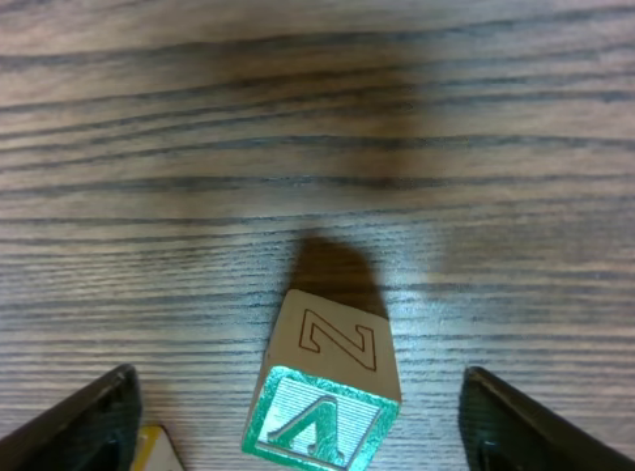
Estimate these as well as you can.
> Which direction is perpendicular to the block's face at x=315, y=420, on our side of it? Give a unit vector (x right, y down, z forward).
x=-0.05, y=0.37, z=-0.93
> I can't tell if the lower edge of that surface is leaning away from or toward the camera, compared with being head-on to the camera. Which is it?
Away.
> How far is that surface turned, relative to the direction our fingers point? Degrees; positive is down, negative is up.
-3
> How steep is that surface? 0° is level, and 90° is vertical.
2°.
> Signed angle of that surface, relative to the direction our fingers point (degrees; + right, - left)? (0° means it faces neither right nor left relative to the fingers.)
-5
